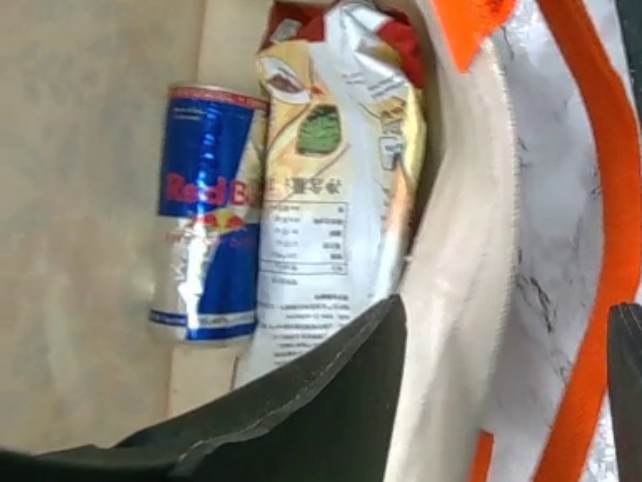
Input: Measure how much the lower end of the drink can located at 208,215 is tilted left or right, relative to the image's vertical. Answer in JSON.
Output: {"direction": "left", "degrees": 3}
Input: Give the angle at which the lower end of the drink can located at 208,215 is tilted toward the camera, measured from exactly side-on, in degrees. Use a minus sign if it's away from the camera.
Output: -1
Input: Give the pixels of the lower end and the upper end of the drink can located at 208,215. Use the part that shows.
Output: 202,344 and 215,86
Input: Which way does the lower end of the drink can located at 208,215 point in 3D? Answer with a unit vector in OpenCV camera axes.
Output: [-0.05, 1.00, 0.04]
